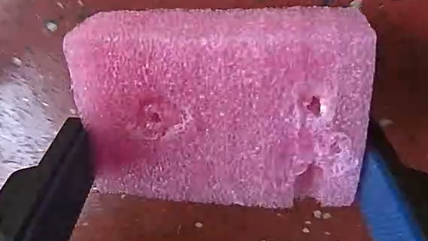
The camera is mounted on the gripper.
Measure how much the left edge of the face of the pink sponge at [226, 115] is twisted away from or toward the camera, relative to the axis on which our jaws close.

away by 9°

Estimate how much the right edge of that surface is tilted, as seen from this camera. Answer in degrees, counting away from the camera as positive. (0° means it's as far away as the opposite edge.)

-9

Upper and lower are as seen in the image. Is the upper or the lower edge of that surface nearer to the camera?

upper

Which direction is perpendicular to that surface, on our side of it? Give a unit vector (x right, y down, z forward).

[-0.16, 0.43, -0.89]

